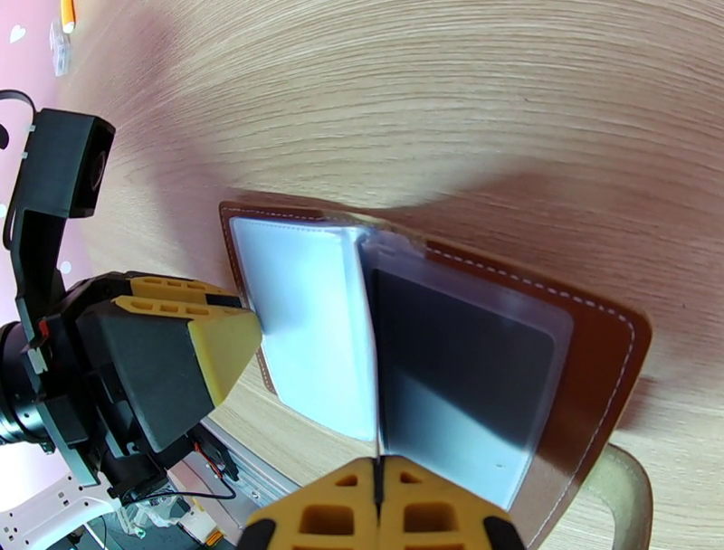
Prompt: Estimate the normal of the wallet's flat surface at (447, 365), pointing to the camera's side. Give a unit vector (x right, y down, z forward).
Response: x=-0.62, y=0.33, z=-0.71

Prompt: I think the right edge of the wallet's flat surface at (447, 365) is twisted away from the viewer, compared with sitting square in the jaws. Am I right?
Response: No.

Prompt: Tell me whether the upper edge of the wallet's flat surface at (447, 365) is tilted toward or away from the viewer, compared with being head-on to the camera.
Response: Toward.

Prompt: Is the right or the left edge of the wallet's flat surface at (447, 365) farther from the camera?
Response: Left.

